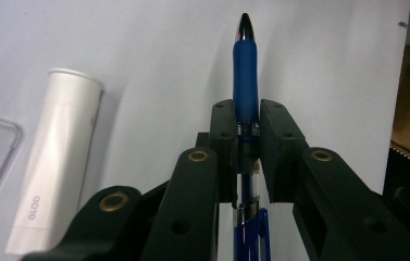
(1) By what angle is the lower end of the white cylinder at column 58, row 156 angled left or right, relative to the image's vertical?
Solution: 12 deg left
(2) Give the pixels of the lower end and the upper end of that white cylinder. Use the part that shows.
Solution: column 37, row 252 and column 76, row 72
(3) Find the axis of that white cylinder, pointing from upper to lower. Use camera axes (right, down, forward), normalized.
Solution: (-0.11, 0.98, -0.16)
